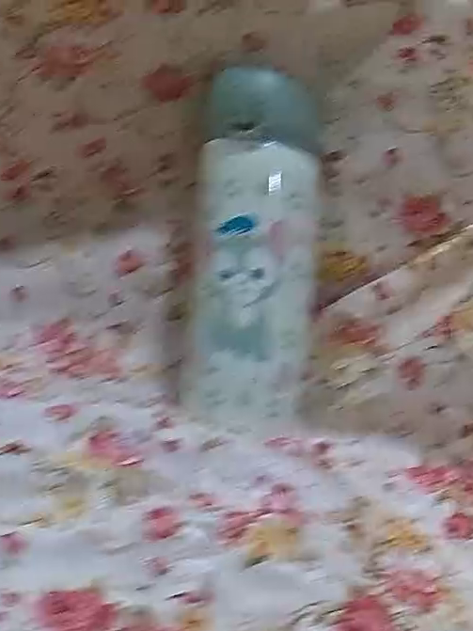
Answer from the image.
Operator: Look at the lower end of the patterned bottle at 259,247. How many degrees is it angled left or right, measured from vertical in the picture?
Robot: 4° left
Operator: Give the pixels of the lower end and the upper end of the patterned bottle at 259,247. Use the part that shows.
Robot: 236,428 and 262,67
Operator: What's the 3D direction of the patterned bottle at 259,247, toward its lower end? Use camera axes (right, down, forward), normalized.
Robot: (-0.16, 0.99, -0.01)
